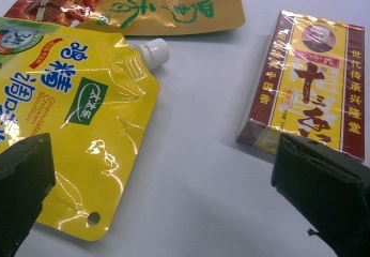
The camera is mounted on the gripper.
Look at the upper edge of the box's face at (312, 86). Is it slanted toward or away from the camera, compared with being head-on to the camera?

Away from the camera.

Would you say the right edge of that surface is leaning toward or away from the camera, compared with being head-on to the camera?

Away from the camera.

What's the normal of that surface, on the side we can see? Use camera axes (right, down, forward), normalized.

x=0.11, y=-0.50, z=-0.86

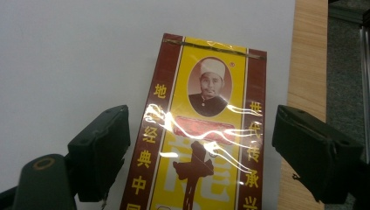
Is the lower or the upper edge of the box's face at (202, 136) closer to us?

The lower edge.

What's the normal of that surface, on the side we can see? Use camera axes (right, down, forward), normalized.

x=0.05, y=-0.31, z=-0.95

